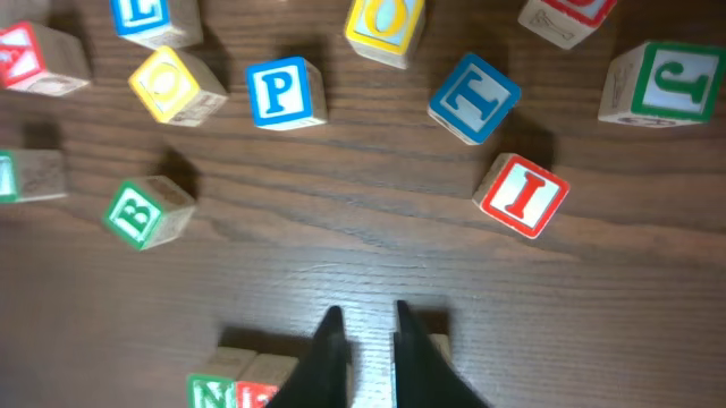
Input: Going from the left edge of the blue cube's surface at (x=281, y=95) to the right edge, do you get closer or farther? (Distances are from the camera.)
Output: closer
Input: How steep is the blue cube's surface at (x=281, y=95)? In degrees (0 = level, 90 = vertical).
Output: 1°
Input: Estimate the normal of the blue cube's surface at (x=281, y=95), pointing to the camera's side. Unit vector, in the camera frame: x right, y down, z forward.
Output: x=-0.17, y=0.12, z=-0.98
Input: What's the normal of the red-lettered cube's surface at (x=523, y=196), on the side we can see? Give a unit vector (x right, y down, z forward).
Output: x=-0.16, y=0.12, z=-0.98
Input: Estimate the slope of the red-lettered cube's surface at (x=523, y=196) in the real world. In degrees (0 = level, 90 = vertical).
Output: 0°
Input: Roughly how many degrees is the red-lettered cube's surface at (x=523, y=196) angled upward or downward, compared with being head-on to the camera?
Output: downward by 6°
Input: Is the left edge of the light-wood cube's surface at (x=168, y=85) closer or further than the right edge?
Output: further
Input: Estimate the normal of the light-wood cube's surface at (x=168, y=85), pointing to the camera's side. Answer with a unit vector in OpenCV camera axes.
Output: x=-0.16, y=0.12, z=-0.98
